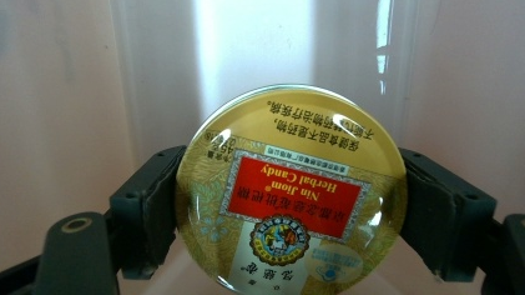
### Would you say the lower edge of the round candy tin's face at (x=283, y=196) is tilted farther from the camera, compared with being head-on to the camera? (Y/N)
Y

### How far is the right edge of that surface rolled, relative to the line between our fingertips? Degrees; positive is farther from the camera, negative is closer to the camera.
-1

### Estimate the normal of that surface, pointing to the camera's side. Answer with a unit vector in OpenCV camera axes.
x=0.00, y=0.24, z=-0.97

